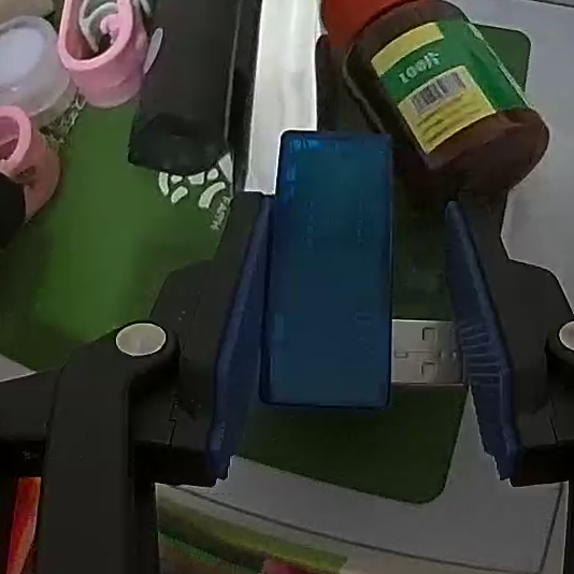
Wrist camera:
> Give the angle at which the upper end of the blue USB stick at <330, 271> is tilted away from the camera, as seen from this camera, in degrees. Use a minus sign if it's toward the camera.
10
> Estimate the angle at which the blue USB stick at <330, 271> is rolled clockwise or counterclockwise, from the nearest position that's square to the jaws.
counterclockwise by 2 degrees
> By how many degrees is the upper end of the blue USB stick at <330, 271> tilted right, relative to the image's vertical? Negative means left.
-1
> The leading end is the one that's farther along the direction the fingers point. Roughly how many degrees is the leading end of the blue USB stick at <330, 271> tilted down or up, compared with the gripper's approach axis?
up by 47 degrees
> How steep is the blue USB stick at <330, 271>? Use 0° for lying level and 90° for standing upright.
11 degrees
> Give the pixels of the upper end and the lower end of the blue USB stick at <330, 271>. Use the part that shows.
<328, 132> and <334, 409>
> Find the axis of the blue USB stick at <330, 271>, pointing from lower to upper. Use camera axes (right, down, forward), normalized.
[0.00, -0.99, 0.13]
